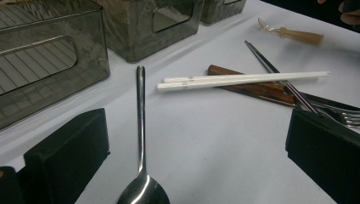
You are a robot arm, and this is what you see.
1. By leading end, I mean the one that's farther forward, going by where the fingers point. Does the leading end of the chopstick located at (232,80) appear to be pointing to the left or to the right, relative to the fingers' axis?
right
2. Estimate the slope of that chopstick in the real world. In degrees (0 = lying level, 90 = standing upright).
1°
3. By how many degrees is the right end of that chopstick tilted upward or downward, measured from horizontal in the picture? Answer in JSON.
{"direction": "up", "degrees": 4}
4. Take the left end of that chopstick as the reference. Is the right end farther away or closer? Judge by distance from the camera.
farther away
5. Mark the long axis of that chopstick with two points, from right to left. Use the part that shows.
(329,73) and (155,85)
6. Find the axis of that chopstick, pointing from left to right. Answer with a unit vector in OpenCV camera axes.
x=0.96, y=-0.09, z=0.25
